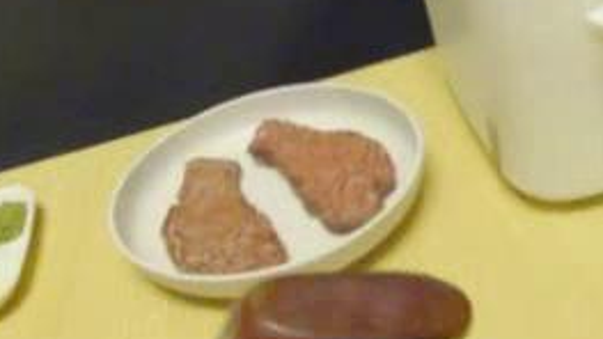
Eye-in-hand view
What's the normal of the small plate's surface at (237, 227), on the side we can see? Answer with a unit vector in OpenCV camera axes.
(-0.29, -0.75, -0.60)
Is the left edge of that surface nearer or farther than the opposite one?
Farther.
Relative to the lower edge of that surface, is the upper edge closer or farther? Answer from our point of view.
Farther.
